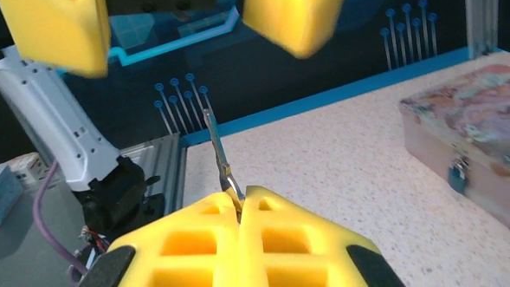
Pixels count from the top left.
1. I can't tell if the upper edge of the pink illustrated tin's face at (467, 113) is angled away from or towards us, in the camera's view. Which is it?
Away.
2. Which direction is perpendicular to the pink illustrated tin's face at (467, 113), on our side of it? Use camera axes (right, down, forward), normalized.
[-0.26, -0.79, -0.55]
